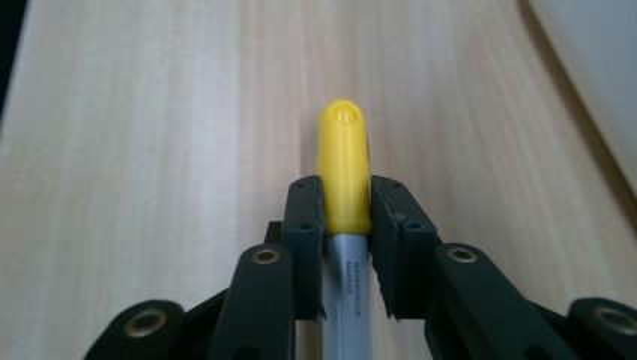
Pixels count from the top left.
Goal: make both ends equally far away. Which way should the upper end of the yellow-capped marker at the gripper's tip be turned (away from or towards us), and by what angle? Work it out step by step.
Ends: upper (339, 99); lower (348, 235)
Axis, lower to upper (right, down, forward): (-0.04, -0.95, 0.31)
Result: Turn it 21 degrees towards us.
